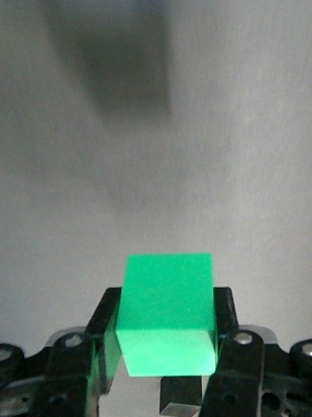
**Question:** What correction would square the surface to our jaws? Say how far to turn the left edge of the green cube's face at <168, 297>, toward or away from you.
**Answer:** 0°

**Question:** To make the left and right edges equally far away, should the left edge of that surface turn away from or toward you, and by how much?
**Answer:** turn it 5° toward me

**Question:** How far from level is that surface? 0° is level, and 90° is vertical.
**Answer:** 88°

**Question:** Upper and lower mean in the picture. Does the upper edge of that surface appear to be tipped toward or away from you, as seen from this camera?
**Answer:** away from me

